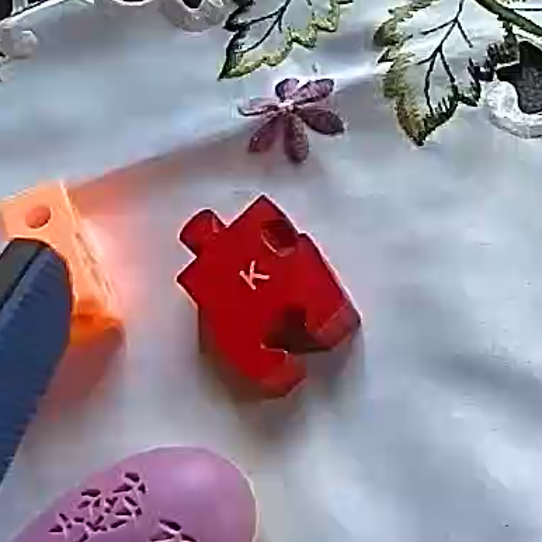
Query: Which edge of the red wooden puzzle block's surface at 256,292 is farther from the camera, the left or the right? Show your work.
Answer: Normal (right, down, forward): x=-0.30, y=-0.37, z=-0.88
Result: the left edge
